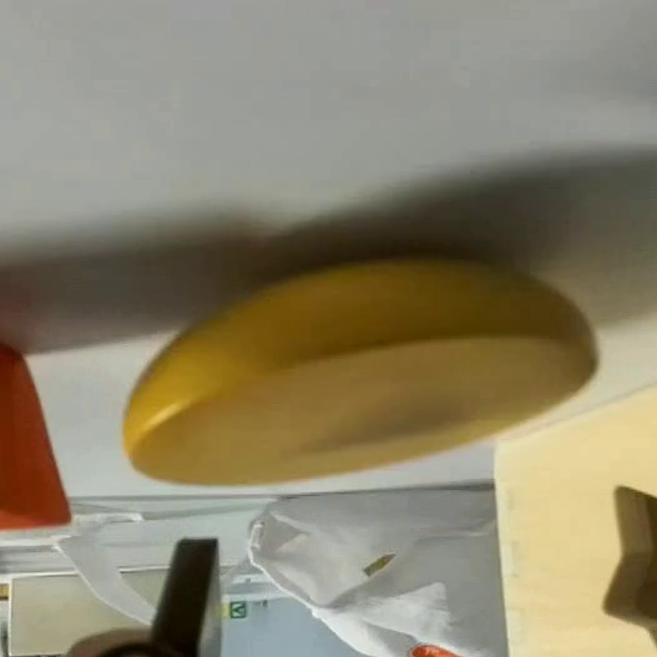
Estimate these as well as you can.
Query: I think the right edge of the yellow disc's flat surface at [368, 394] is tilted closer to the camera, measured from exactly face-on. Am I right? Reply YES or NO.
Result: NO
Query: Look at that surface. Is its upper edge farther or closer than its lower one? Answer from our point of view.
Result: closer
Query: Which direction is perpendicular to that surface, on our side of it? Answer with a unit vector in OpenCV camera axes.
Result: [0.16, 0.91, -0.38]
